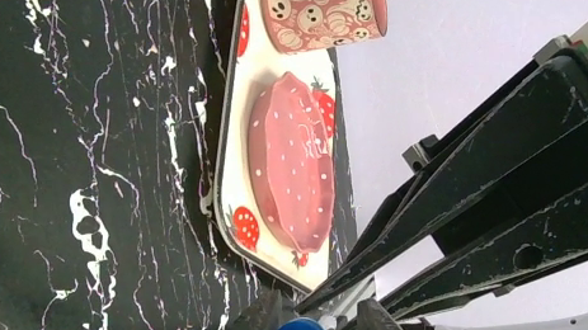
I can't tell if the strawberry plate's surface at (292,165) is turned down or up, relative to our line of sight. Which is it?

up

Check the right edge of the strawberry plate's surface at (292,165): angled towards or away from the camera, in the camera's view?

away

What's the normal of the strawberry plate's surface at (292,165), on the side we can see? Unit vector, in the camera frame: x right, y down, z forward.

(0.91, -0.10, -0.40)

